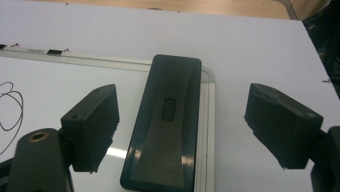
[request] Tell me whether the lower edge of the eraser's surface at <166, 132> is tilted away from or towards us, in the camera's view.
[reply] towards
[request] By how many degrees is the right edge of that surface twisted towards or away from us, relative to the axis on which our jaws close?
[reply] 1° towards
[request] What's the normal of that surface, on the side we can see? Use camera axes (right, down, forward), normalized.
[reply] (-0.01, -0.56, -0.83)
